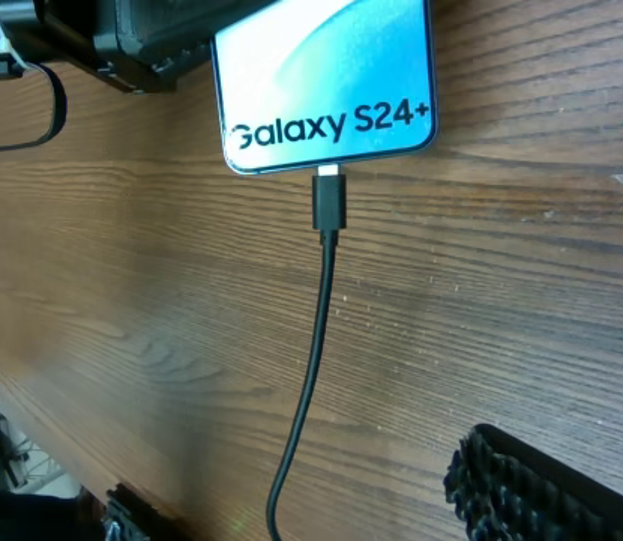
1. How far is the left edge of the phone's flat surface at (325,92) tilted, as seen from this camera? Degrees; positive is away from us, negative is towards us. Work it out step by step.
Normal (right, down, forward): [-0.06, 0.15, -0.99]
Result: 2
